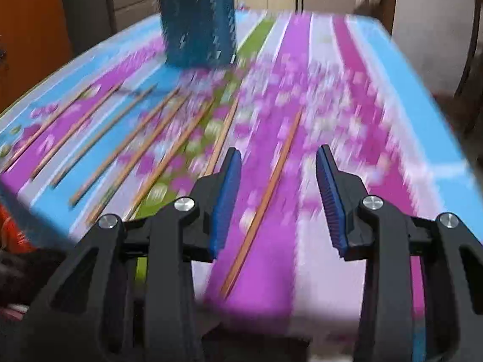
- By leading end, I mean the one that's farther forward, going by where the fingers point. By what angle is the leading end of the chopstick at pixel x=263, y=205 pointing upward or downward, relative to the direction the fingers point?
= 15° up
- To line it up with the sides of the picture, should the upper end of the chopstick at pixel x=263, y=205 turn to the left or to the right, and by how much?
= turn it 22° left
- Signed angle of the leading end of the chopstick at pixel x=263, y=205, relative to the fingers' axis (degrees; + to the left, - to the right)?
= -16
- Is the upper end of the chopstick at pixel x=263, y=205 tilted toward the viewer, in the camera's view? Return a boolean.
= false
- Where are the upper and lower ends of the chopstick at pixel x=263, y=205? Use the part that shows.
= x=301, y=108 and x=223, y=298
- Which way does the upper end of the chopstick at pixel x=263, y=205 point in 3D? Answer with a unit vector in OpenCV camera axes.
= [0.38, -0.73, 0.58]
